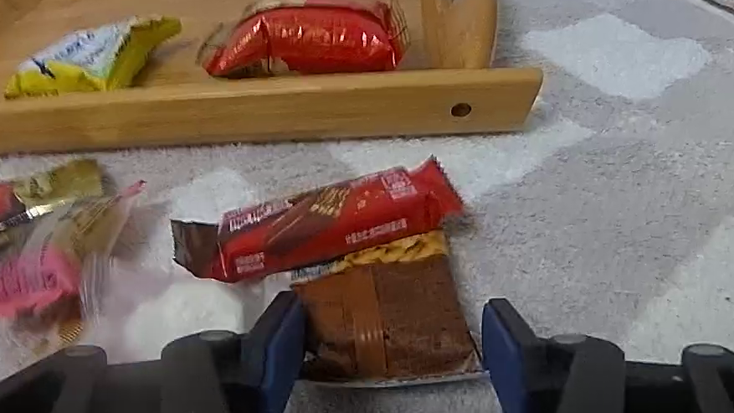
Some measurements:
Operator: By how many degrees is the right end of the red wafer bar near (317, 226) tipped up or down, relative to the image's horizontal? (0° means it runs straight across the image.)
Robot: 16° up.
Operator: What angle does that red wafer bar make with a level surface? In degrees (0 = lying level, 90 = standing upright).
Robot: 8°.
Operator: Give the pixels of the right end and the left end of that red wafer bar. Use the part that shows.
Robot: (457, 185) and (177, 265)
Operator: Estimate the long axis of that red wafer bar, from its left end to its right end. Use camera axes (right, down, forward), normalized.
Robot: [0.96, -0.28, 0.05]
